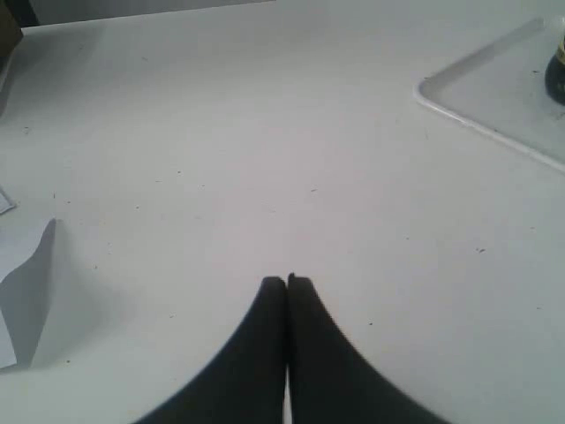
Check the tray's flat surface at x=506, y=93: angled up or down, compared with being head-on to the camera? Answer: Up.
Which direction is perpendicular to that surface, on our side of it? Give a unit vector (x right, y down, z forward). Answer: (-0.08, -0.70, -0.71)
